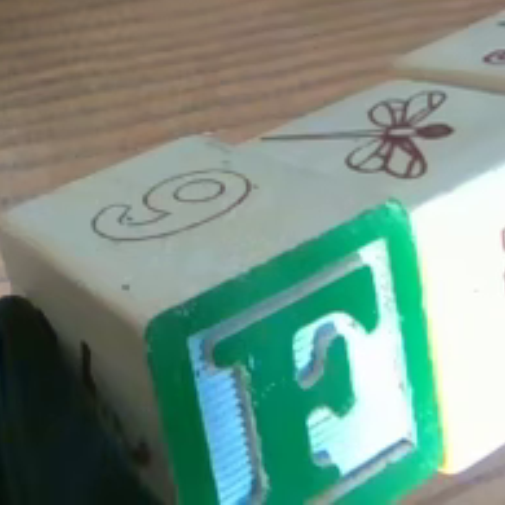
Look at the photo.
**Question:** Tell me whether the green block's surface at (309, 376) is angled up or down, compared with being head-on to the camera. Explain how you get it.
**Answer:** Normal (right, down, forward): (0.61, 0.28, -0.74)
Result: down

